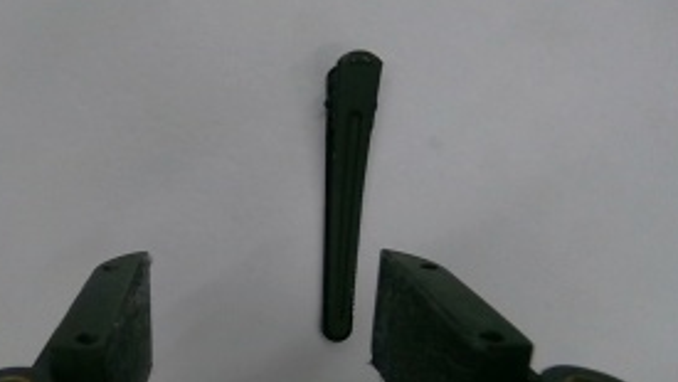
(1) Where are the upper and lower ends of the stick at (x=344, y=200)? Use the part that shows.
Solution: (x=354, y=50) and (x=333, y=341)
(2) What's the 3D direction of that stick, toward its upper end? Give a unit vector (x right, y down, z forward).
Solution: x=0.06, y=-0.99, z=0.11
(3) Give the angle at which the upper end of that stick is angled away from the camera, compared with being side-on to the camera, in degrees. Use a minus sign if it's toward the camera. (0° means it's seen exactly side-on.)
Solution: 6
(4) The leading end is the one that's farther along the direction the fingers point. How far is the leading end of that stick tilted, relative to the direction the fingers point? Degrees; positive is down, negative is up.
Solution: -74
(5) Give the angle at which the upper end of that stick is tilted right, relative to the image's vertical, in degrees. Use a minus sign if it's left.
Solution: 4
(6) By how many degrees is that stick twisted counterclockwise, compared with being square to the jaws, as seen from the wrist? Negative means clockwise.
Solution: -4
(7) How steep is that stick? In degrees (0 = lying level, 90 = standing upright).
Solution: 3°
